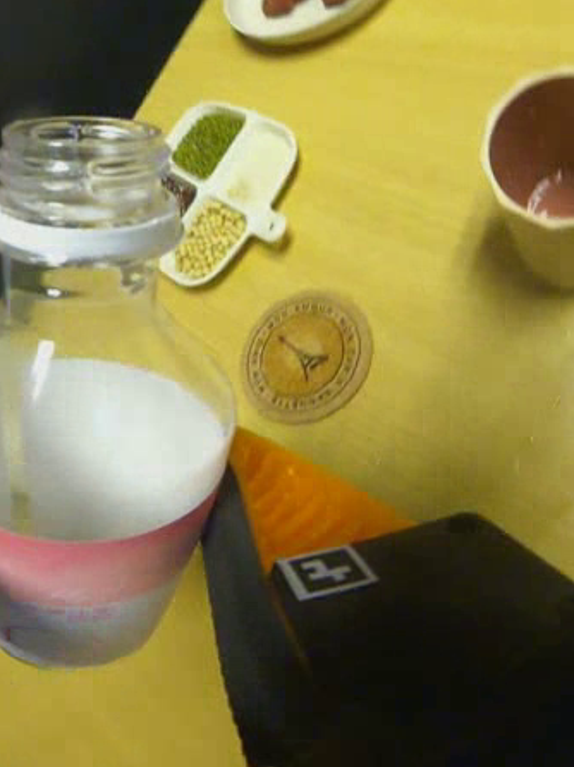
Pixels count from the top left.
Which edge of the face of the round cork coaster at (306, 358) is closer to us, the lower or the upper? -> The lower edge.
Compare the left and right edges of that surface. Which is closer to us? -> The right edge.
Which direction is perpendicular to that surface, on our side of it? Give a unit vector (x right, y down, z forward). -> [-0.51, -0.25, -0.82]
